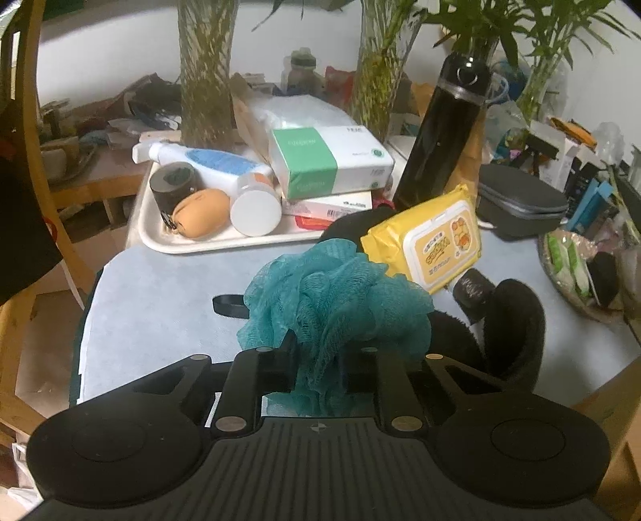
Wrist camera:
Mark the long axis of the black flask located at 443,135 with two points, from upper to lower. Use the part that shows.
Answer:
473,56 and 408,214
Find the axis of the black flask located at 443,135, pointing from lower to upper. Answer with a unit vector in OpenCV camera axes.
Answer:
x=0.18, y=-0.67, z=-0.72
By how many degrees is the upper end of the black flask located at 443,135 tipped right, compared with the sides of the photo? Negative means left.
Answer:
22
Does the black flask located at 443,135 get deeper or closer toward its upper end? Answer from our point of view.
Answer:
closer
